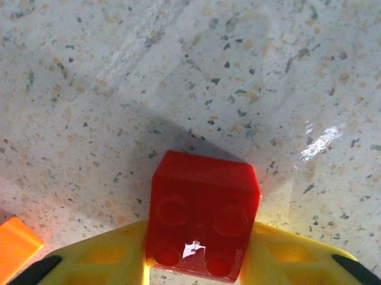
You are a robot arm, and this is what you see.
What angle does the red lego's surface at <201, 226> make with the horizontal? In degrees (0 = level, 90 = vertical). 3°.
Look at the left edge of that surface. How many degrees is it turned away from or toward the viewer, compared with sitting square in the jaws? Away by 5°.
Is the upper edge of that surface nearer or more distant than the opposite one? Nearer.
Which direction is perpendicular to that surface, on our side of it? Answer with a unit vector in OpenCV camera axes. (-0.09, 0.28, -0.95)
